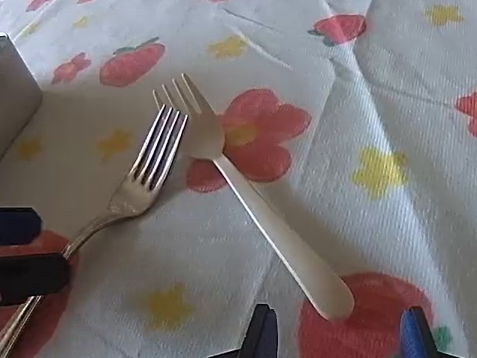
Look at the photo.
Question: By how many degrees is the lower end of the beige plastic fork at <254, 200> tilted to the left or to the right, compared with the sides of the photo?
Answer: To the right by 36°

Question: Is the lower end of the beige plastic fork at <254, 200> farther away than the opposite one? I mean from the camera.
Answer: No

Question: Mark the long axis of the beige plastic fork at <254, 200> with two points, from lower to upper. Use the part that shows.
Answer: <344, 319> and <168, 79>

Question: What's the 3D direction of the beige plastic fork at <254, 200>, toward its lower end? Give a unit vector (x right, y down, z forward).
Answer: x=0.45, y=0.61, z=-0.66

